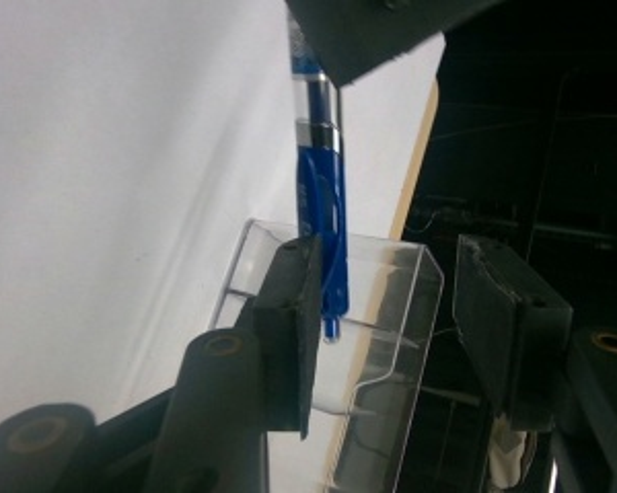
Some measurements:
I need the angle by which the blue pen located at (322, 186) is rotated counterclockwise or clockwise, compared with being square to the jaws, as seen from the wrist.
5 degrees counterclockwise.
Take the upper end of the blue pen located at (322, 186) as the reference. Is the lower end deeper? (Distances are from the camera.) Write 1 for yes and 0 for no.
1
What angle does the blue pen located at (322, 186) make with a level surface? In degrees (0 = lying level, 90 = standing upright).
1 degree.
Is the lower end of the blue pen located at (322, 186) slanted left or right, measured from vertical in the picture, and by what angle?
7 degrees right.
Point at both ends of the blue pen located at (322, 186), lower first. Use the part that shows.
(340, 341) and (302, 16)
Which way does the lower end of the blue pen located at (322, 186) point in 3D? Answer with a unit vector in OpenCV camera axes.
x=0.12, y=0.89, z=0.43
